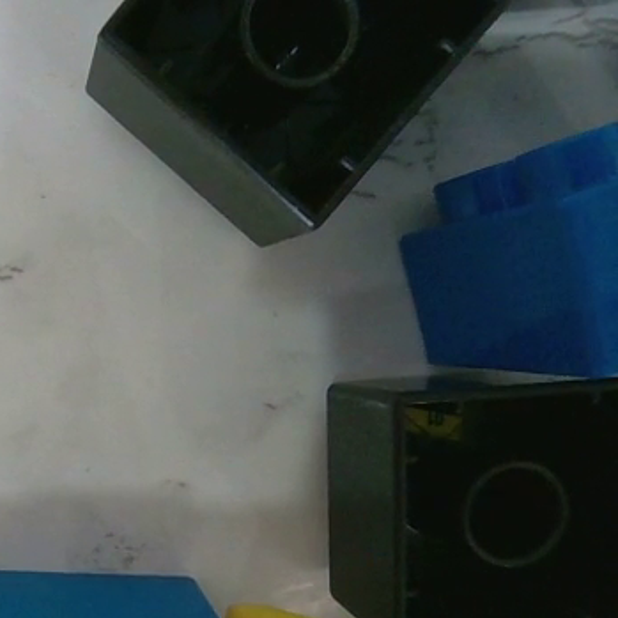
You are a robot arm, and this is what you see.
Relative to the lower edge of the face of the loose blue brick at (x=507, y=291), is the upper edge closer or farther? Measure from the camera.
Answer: closer
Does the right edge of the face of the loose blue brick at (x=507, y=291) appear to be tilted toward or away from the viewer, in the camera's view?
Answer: toward the viewer
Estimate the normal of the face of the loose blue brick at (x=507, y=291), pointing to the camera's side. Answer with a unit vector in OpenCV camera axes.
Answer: (-0.89, 0.26, -0.37)
